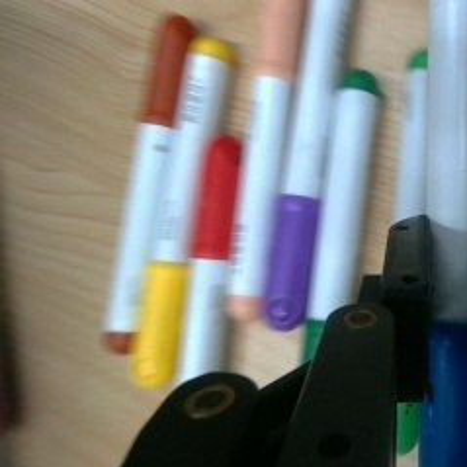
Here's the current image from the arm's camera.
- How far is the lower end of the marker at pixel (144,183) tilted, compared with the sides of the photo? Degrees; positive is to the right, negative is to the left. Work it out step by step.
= Ends: lower (113,352); upper (177,14)
Result: -11
